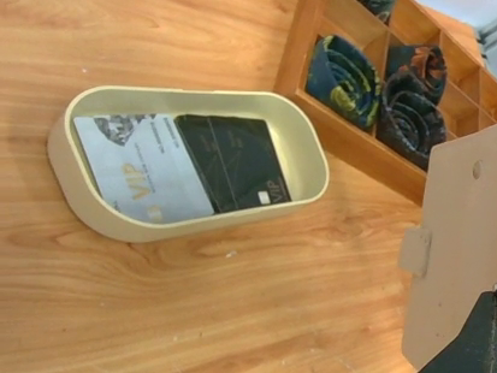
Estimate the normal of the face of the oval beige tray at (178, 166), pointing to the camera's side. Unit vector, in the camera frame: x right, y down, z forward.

x=0.49, y=-0.36, z=-0.79

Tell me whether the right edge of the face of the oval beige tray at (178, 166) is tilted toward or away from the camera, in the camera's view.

Away from the camera

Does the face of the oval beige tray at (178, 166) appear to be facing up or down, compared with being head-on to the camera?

Up

